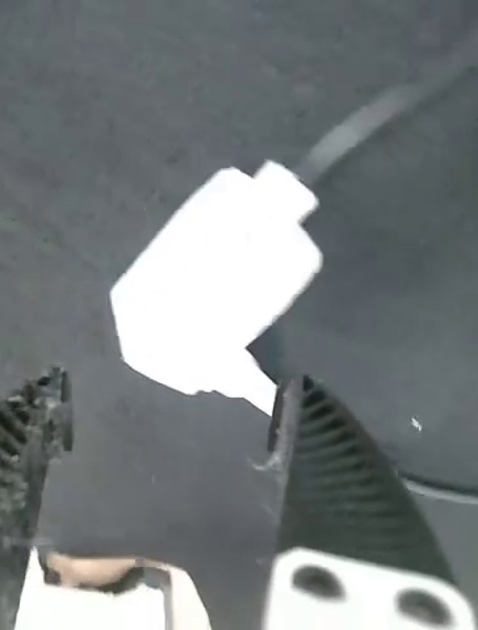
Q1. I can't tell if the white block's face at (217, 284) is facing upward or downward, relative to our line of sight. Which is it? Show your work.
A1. Normal (right, down, forward): x=0.10, y=0.55, z=-0.83
Result: down

